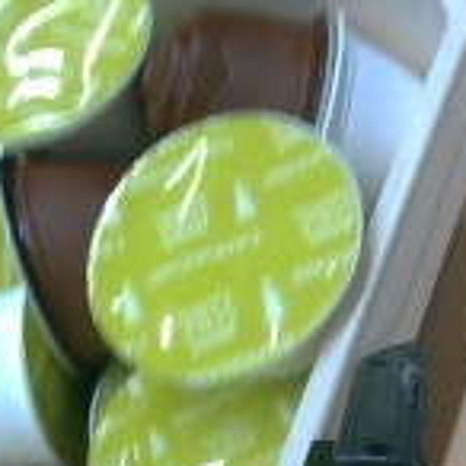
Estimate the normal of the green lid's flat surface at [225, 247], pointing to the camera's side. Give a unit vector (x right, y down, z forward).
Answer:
(-0.41, -0.38, -0.83)
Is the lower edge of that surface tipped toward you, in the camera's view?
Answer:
yes
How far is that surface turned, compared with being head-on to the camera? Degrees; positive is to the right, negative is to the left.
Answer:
-27
